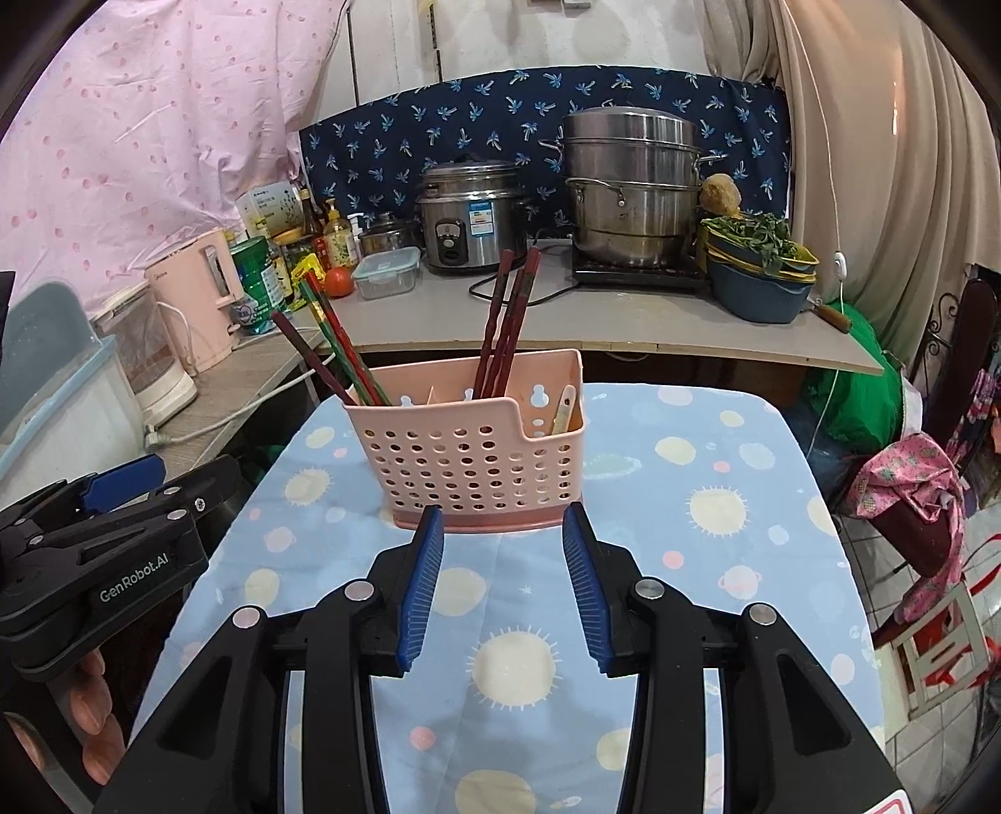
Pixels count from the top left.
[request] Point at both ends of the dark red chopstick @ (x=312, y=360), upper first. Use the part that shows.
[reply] (x=273, y=311) and (x=353, y=407)
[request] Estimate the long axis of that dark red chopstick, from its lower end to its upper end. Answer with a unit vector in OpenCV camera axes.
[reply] x=-0.26, y=-0.58, z=-0.77
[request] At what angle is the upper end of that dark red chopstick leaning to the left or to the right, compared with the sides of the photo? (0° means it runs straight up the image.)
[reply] left by 40°
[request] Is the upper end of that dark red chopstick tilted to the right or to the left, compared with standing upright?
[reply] left
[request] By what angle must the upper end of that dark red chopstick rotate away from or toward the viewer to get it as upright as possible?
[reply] turn it away from the viewer by 9°
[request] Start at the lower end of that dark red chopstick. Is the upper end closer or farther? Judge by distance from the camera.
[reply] closer
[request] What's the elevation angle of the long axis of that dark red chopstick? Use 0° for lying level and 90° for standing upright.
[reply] 71°
